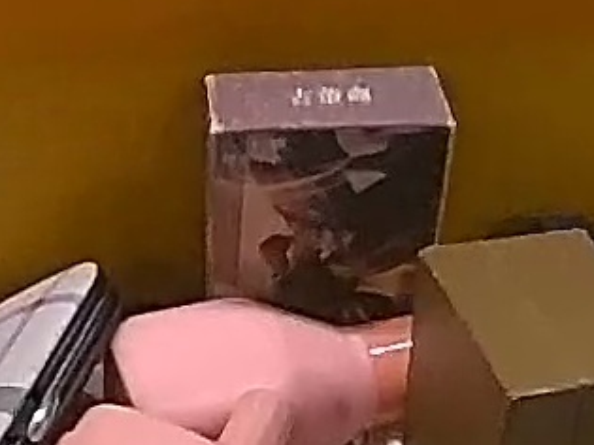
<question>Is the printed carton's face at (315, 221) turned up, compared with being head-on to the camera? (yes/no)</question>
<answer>no</answer>
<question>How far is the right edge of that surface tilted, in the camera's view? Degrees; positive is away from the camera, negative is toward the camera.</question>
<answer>8</answer>
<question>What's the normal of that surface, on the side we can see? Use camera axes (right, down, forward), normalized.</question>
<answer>[0.10, 0.50, -0.86]</answer>
